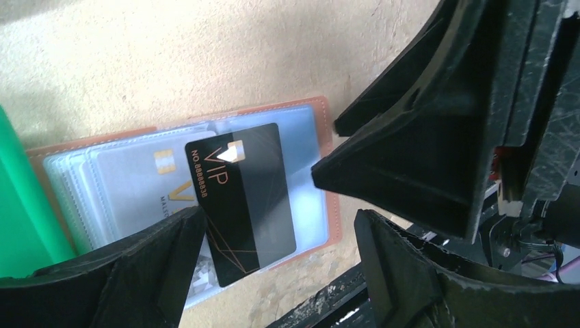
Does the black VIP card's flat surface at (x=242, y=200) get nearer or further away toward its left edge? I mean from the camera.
nearer
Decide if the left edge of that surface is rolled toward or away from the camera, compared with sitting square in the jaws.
toward
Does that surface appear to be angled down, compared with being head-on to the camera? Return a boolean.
true
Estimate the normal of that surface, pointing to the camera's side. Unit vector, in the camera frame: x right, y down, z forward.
x=0.55, y=0.15, z=-0.82
